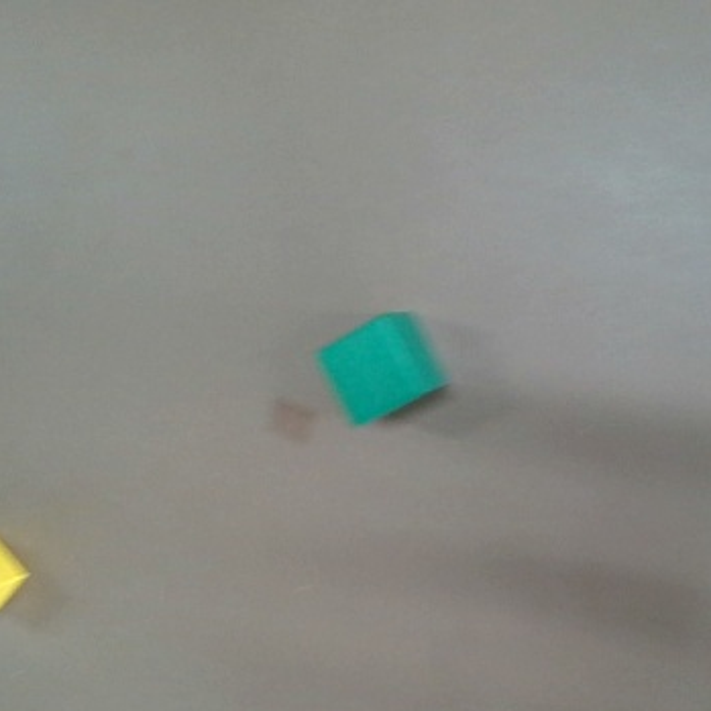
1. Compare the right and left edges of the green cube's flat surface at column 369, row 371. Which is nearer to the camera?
Right
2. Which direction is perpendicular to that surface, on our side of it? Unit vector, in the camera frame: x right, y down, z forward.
(-0.38, 0.12, -0.92)
